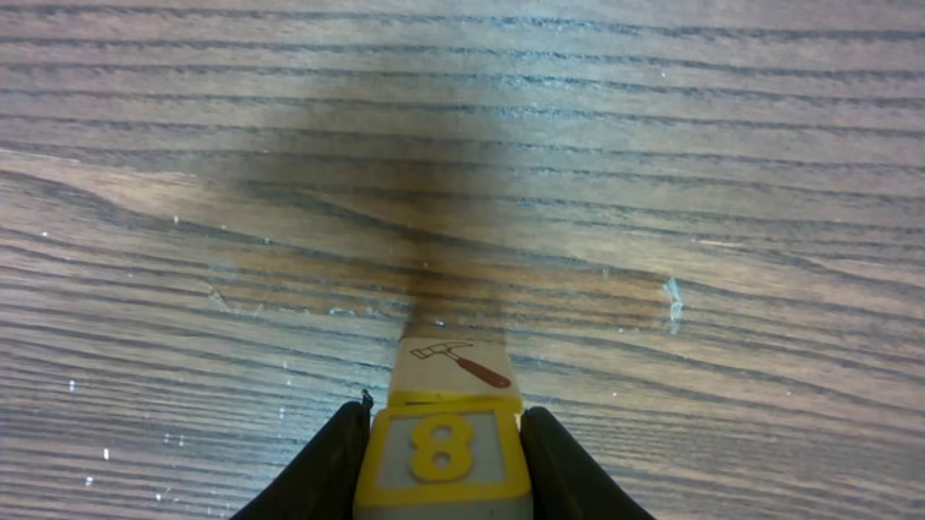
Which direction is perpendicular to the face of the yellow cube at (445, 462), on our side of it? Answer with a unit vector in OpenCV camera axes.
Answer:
x=0.01, y=-0.92, z=-0.40
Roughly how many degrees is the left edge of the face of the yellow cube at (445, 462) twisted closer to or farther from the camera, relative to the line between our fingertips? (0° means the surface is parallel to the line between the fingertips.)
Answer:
0°
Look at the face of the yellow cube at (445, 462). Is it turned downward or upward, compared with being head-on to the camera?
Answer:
Up
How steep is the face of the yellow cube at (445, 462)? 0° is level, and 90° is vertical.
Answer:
79°
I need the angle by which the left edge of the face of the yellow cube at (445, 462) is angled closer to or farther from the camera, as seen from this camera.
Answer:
Farther by 1°
